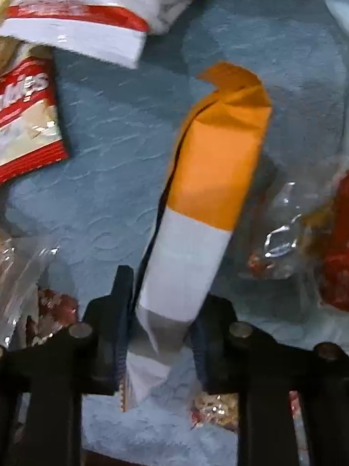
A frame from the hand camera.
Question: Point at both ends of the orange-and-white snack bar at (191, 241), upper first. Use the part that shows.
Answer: (244, 67) and (126, 409)

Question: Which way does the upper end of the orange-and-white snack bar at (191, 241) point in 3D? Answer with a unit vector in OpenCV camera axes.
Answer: [0.28, -0.89, -0.36]

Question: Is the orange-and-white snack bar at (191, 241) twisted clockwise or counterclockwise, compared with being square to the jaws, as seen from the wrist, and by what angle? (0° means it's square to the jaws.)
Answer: Clockwise by 15°

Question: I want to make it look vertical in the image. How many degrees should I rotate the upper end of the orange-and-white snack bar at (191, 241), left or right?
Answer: Turn it left by 19°

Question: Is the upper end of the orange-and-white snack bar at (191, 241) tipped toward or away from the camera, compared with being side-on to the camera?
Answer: Toward the camera

